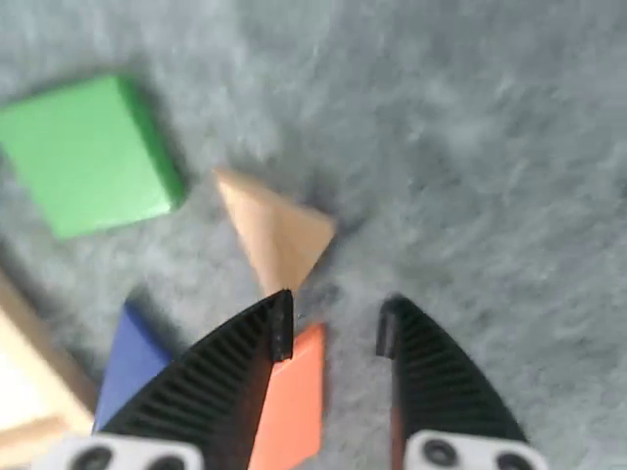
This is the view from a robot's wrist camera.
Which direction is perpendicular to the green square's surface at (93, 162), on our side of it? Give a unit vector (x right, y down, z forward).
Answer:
(-0.06, 0.42, -0.90)
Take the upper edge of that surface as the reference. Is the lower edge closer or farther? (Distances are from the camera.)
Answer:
Farther
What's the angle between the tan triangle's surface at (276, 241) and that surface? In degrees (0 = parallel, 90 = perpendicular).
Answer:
1°
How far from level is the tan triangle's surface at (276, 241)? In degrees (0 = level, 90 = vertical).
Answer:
2°
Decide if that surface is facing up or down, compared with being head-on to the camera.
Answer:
Down
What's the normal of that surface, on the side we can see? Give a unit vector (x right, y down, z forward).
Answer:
(-0.05, 0.42, -0.91)
